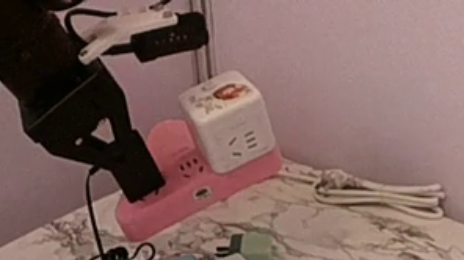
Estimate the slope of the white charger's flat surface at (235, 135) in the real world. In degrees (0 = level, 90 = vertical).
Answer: 81 deg
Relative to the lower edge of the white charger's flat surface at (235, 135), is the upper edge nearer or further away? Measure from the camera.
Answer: nearer
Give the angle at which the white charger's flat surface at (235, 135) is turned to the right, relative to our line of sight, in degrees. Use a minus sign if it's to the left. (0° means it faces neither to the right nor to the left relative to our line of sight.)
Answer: 24
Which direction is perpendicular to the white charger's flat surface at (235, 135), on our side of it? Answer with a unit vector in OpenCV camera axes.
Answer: [0.37, 0.39, -0.84]
